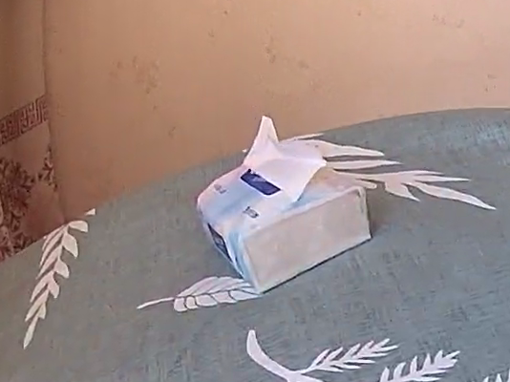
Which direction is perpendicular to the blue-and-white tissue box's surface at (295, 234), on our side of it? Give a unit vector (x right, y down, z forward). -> (0.30, 0.17, -0.94)
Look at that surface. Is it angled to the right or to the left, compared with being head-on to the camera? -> Right.
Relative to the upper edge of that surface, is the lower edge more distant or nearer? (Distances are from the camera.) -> More distant.
